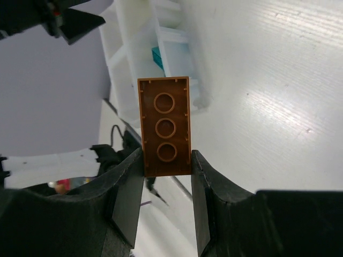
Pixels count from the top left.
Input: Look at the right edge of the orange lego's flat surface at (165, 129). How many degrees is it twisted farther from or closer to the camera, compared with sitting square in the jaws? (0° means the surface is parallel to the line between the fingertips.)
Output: Farther from the camera by 2 deg.
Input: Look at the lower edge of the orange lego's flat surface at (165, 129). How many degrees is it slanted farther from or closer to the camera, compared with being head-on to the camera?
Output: Farther from the camera by 6 deg.
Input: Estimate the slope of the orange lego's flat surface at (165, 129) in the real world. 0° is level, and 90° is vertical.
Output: 52 deg.
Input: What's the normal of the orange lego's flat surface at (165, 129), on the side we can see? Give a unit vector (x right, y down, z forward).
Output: [0.01, 0.10, -1.00]
